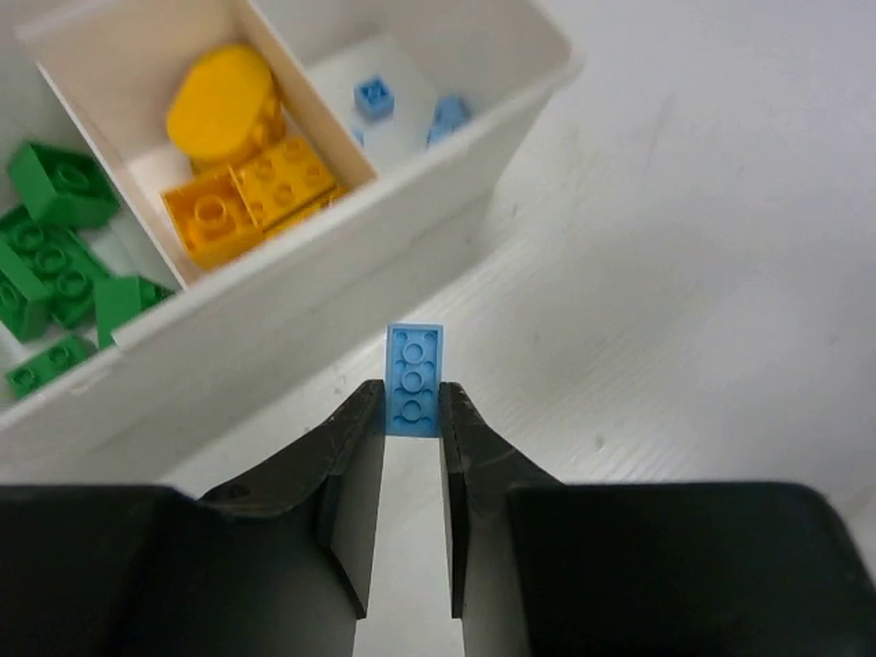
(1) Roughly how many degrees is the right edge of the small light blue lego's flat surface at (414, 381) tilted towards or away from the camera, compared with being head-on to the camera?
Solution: 4 deg away
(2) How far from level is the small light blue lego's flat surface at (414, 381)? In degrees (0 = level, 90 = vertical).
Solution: 17 deg
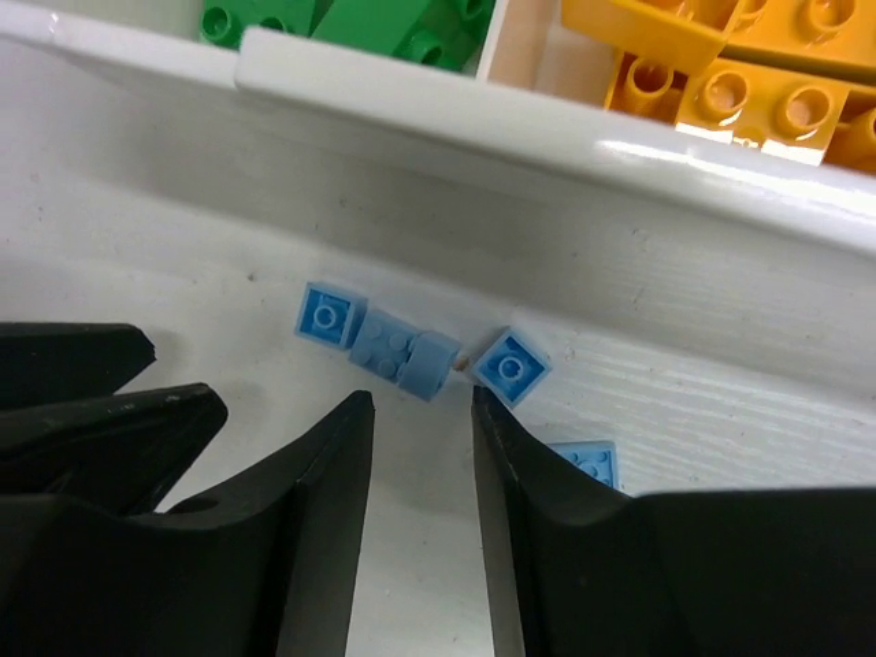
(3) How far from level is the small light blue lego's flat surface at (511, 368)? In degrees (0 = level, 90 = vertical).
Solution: 7 deg
